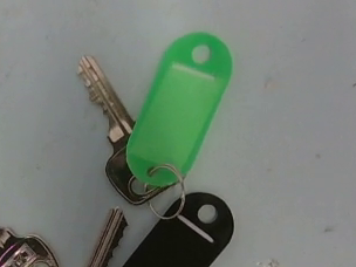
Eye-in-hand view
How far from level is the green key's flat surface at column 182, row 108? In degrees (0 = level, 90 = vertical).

1°

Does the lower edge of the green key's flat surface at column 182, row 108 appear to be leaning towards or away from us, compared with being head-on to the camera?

Towards

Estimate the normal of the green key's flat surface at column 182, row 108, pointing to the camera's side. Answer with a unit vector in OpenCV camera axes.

(0.02, -0.21, -0.98)

